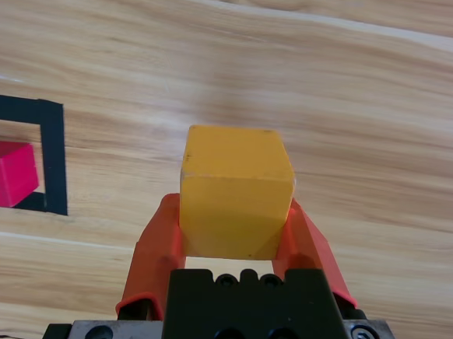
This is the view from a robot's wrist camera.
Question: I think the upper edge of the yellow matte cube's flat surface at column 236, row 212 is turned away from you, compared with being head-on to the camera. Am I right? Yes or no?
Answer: no

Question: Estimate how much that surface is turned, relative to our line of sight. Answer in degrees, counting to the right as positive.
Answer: 4

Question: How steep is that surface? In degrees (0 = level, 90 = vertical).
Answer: 8 degrees

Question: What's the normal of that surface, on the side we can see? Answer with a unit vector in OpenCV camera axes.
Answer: [0.03, 0.48, -0.88]

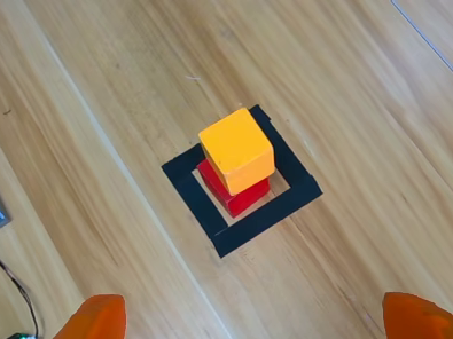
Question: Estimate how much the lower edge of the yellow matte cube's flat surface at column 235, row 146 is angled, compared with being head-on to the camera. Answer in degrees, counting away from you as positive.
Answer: -30

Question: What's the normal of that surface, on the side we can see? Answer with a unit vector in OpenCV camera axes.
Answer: [-0.13, -0.45, -0.88]

